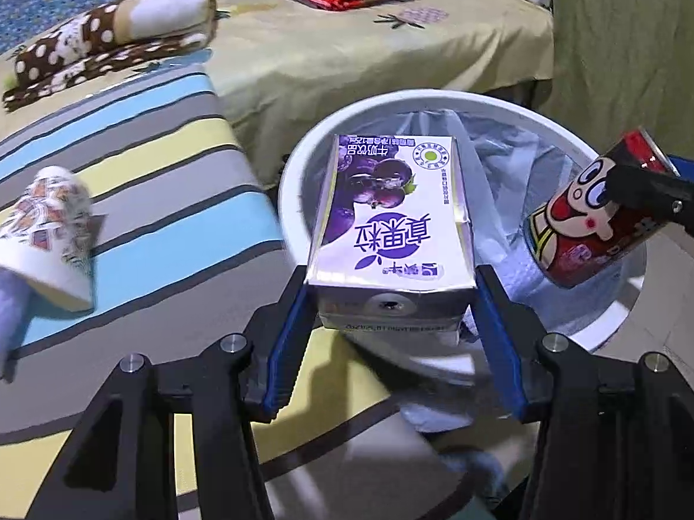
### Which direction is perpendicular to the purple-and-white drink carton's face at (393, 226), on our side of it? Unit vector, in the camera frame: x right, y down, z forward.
x=-0.06, y=-0.52, z=-0.85

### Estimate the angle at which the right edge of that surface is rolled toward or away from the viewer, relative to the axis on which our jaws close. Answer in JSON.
{"direction": "away", "degrees": 2}

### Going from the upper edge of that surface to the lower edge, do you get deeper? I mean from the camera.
Nope.

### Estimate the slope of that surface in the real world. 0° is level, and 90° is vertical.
5 deg.

